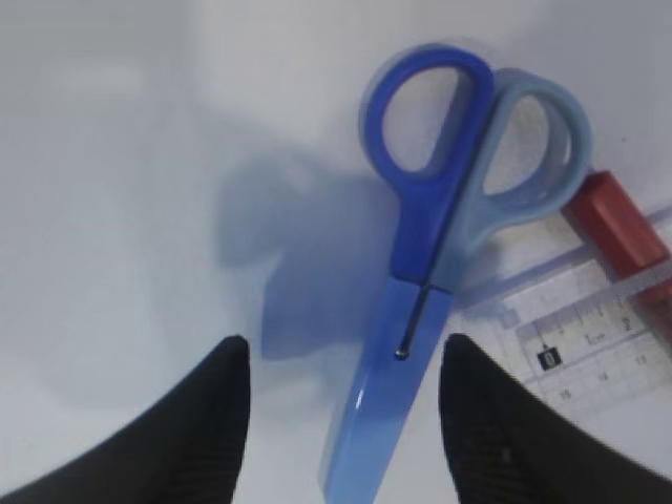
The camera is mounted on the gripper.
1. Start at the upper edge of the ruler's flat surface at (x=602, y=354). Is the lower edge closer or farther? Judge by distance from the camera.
Farther.
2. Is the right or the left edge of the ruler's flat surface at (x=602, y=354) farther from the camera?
The right edge.
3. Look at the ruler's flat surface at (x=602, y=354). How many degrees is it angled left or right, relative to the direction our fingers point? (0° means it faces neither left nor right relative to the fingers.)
8° right.
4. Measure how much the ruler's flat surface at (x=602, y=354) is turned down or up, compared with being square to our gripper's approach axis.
8° down.
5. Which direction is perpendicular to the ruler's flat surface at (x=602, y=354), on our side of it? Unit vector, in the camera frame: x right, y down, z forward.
[0.14, 0.52, -0.85]
